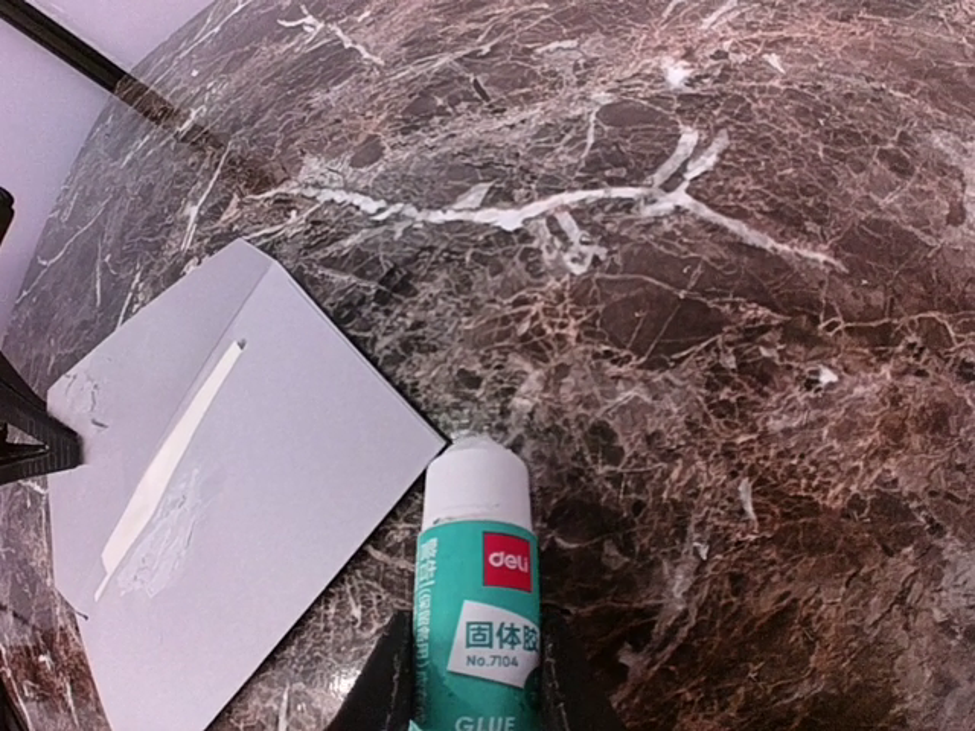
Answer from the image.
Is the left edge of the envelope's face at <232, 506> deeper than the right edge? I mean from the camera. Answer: Yes
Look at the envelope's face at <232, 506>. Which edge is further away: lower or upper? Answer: Upper
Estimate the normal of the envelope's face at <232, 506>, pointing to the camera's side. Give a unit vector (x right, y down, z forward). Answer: [-0.41, -0.30, -0.86]
